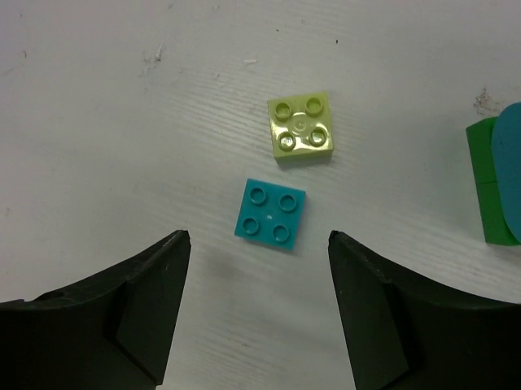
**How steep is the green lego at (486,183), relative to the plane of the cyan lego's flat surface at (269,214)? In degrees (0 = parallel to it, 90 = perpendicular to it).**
1 deg

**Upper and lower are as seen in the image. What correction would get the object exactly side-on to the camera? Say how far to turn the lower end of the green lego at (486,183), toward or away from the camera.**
0 deg

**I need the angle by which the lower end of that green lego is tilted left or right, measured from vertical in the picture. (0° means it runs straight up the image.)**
right by 10 deg

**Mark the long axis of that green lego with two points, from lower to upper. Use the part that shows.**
(497,246) and (475,121)

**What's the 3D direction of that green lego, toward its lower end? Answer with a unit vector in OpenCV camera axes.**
[0.13, 0.99, -0.06]

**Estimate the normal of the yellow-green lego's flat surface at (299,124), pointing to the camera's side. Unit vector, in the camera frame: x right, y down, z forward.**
[-0.14, -0.03, -0.99]

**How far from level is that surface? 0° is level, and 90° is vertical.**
1 deg

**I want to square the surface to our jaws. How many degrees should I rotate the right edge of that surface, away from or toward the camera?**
turn it away from the camera by 7 deg

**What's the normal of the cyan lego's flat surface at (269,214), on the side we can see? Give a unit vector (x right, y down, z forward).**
[-0.12, -0.03, -0.99]

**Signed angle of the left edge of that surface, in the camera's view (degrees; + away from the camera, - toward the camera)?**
5

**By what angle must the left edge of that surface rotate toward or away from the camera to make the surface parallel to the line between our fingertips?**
turn it toward the camera by 6 deg

